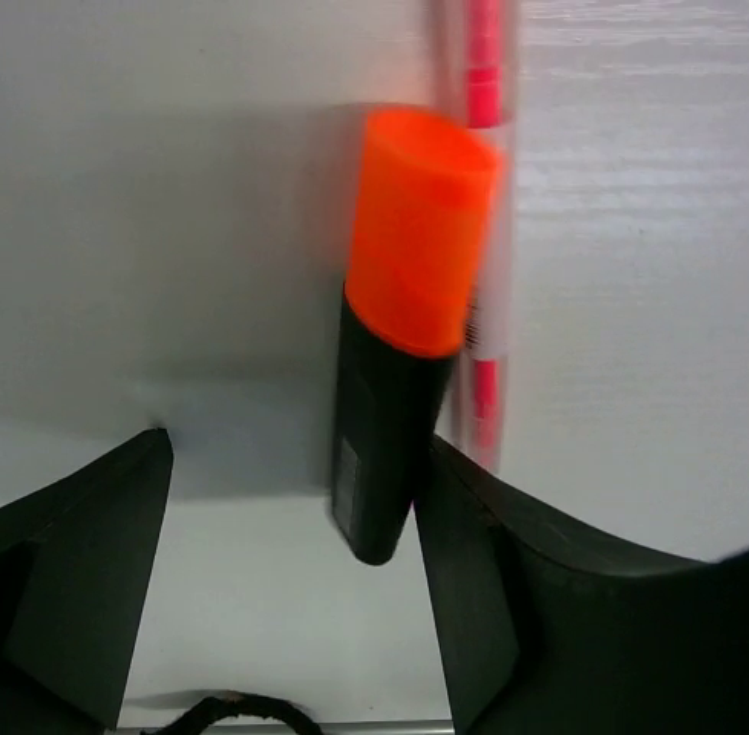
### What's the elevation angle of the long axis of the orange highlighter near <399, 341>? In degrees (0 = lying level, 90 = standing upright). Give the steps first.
Ends: lower <355, 560>; upper <445, 110>
Axis, upper to lower (right, down, forward): (-0.13, 0.77, 0.62)
Up: (0.09, 0.67, -0.74)
Result: 2°

